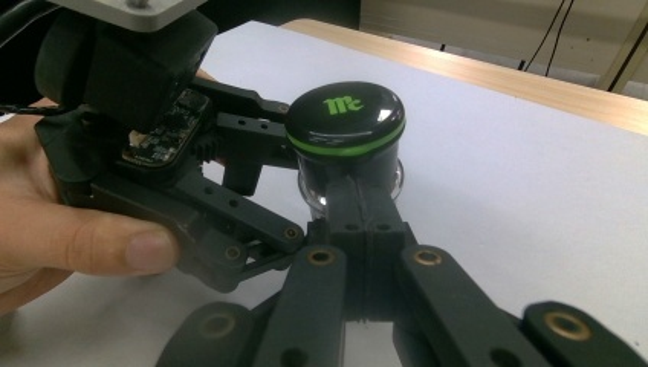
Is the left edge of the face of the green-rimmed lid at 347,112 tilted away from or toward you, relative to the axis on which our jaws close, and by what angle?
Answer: 7 degrees away from me.
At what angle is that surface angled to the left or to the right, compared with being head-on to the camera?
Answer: 6 degrees to the left.
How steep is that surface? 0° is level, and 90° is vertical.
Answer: 5 degrees.
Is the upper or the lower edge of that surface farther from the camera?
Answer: The upper edge.
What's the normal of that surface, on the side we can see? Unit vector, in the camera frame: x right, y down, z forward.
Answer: (-0.11, -0.66, -0.75)
